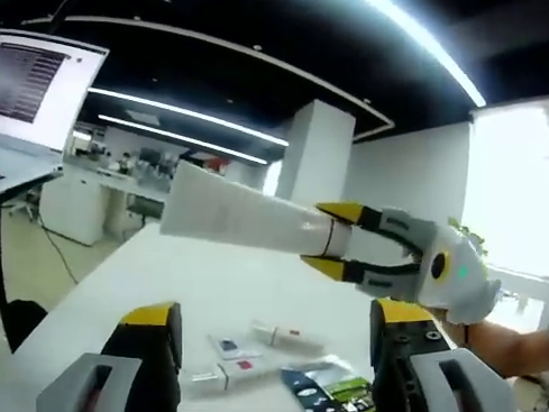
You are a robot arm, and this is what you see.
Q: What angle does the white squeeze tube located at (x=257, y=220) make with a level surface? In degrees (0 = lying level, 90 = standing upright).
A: 2°
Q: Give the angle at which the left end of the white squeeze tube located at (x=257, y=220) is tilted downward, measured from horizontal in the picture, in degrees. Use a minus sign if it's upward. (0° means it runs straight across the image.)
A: -14
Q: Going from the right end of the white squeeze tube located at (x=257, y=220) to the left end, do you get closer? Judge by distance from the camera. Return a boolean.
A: True
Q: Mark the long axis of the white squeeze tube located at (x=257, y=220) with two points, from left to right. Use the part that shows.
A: (x=167, y=195) and (x=348, y=241)
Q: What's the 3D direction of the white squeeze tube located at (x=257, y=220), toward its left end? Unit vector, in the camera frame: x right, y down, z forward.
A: x=-0.86, y=-0.25, z=-0.45
